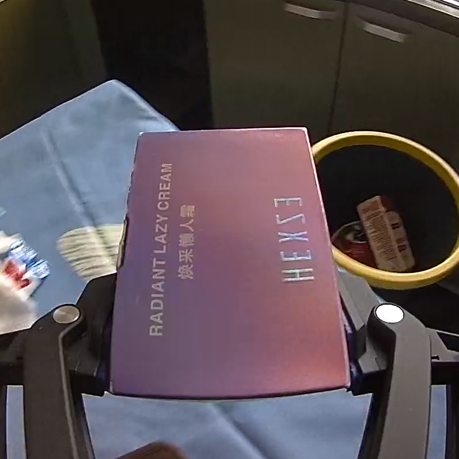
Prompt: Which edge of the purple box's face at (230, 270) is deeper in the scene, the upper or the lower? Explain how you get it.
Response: Normal (right, down, forward): [0.00, -0.46, -0.89]
Result: Upper

